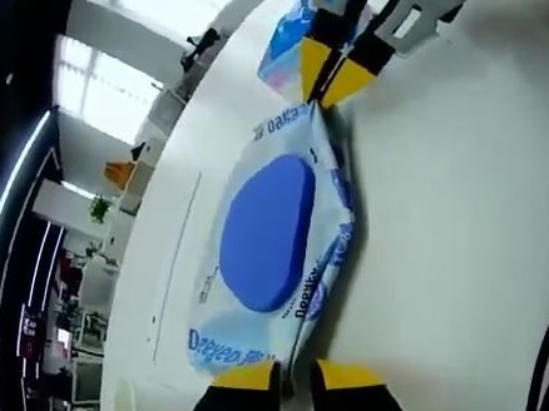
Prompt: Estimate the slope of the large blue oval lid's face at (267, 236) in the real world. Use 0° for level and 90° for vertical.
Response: 7 degrees

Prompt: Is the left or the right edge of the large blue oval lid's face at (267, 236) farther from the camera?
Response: the left edge

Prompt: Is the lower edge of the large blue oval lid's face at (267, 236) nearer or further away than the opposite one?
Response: nearer

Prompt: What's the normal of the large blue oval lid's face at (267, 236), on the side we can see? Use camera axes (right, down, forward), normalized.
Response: x=-0.67, y=-0.38, z=-0.63

